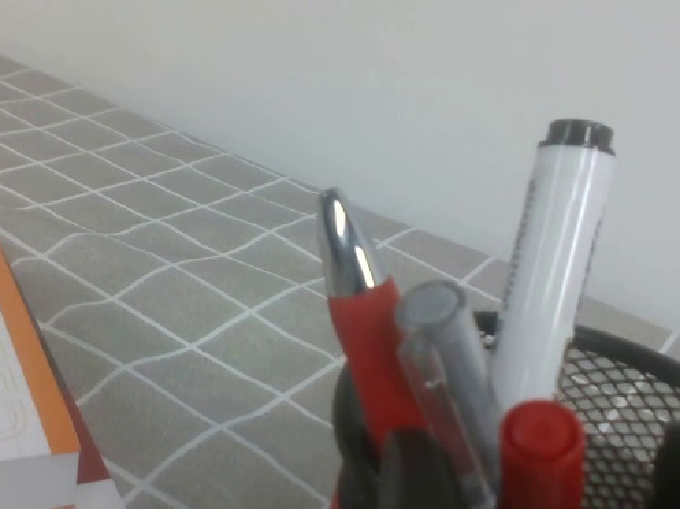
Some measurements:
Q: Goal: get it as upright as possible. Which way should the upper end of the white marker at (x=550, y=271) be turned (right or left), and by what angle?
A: turn it right by 9°
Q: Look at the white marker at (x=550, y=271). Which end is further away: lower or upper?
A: the upper end
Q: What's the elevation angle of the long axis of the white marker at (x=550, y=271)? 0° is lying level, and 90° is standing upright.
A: 57°
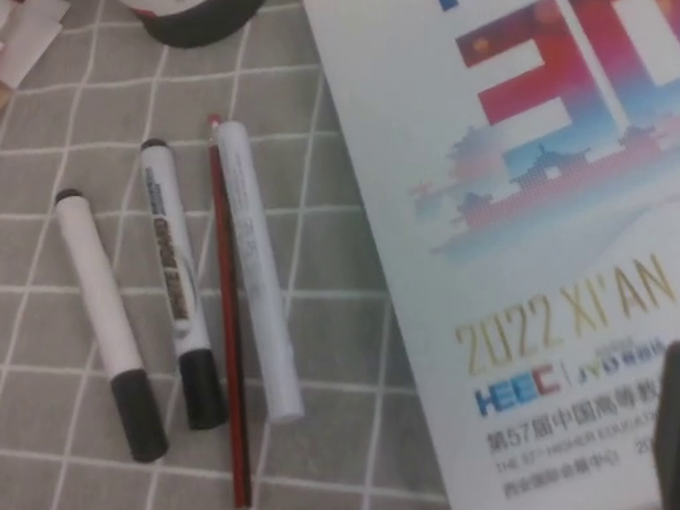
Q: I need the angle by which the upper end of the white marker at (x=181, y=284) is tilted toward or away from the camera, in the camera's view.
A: away from the camera by 28°
